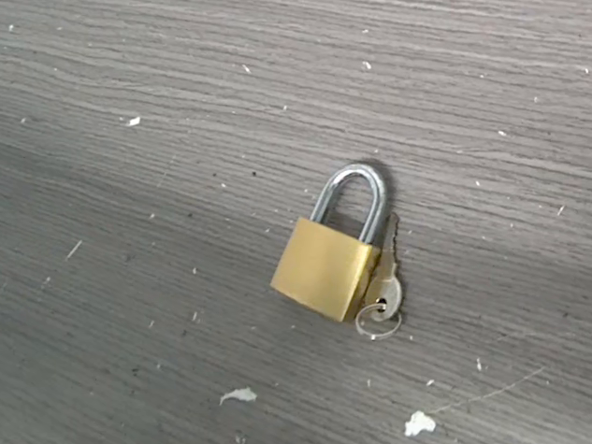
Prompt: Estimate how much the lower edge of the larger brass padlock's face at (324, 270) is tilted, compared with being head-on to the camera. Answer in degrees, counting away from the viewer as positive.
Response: -10

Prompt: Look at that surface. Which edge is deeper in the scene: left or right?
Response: The left edge.

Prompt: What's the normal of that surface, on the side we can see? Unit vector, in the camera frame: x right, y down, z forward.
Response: (-0.61, -0.21, -0.77)

